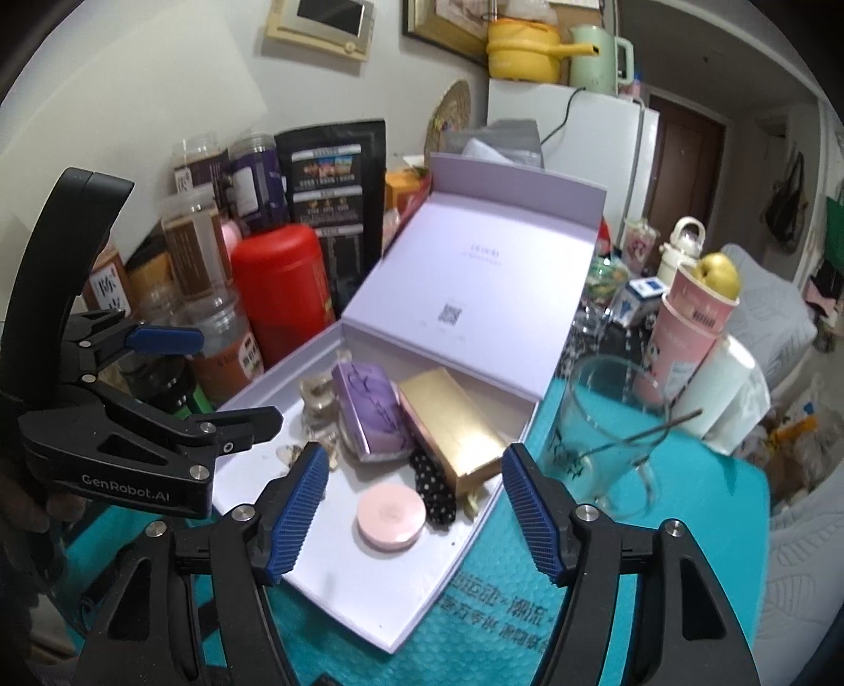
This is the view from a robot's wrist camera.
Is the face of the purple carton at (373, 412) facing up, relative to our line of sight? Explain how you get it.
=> Normal (right, down, forward): x=0.52, y=-0.66, z=-0.53
Result: Yes.
